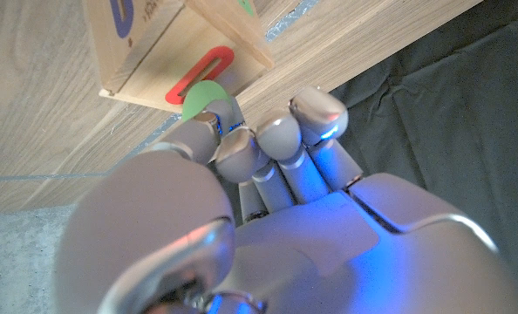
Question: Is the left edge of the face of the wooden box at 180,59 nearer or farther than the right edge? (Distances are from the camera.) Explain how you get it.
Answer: Normal (right, down, forward): x=0.29, y=0.93, z=-0.23
Result: Nearer

